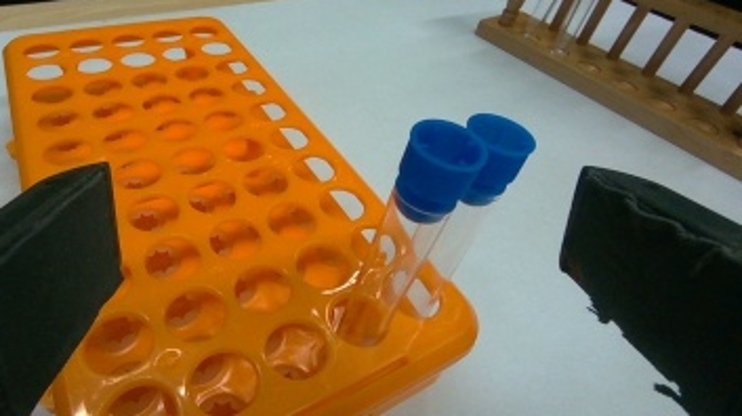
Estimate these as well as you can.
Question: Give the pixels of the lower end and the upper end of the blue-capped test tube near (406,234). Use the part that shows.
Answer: (352,344) and (458,125)

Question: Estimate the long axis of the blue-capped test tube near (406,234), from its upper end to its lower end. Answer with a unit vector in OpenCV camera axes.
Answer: x=-0.24, y=0.65, z=0.72

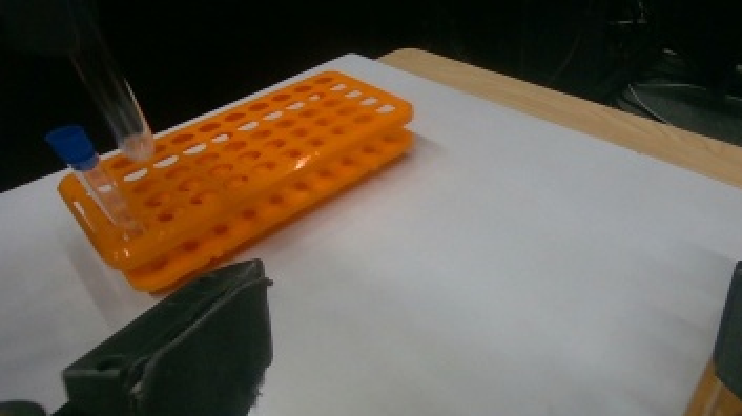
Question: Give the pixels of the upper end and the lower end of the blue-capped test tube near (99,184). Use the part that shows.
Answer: (60,127) and (134,236)

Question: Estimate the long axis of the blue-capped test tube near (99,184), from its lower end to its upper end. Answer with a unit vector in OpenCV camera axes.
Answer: x=-0.02, y=-0.69, z=-0.72

